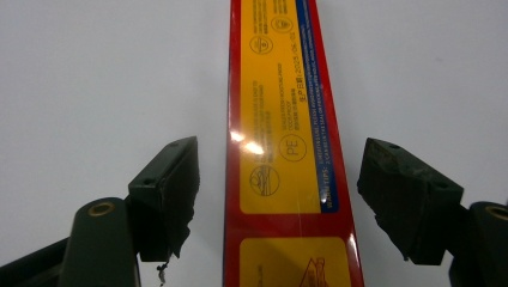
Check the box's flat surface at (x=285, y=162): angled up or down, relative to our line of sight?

up

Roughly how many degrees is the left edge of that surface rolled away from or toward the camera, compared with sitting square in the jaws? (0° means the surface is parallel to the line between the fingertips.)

1 degree toward

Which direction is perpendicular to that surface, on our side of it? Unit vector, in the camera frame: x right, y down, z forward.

[0.03, -0.37, -0.93]

